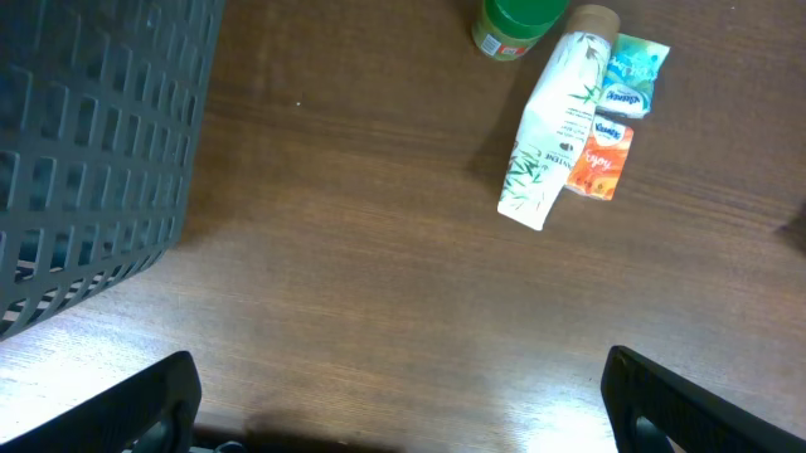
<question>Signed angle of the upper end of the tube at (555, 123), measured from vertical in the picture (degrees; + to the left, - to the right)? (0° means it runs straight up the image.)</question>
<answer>-22</answer>
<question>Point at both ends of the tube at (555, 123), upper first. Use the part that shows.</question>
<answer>(602, 6) and (515, 221)</answer>
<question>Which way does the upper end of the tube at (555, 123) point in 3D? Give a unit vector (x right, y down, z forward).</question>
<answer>[0.35, -0.93, -0.11]</answer>
